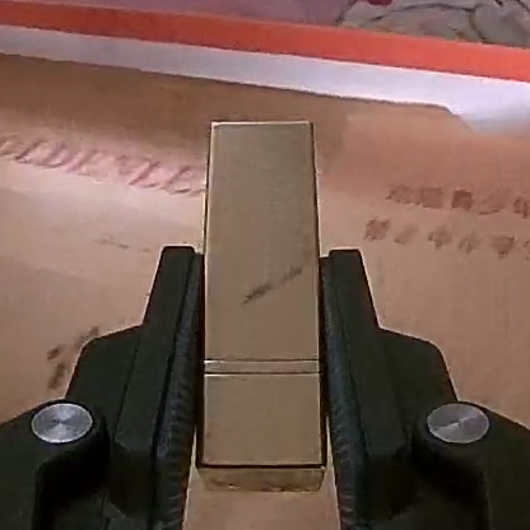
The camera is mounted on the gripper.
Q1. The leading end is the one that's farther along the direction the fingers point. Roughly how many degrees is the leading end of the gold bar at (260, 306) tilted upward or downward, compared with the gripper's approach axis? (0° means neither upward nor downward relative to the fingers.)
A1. 31° upward

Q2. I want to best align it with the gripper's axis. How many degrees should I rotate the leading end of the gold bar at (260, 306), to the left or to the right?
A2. Turn it 2° to the left

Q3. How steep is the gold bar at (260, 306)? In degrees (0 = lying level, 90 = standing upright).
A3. 2°

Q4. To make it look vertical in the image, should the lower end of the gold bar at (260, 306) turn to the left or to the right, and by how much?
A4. Turn it 2° to the right

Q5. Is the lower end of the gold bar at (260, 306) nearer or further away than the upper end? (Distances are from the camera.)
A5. Nearer

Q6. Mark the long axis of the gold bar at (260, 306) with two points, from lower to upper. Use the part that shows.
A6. (252, 490) and (268, 119)

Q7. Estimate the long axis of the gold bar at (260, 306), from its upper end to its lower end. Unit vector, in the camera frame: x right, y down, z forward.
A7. x=-0.03, y=0.87, z=-0.50

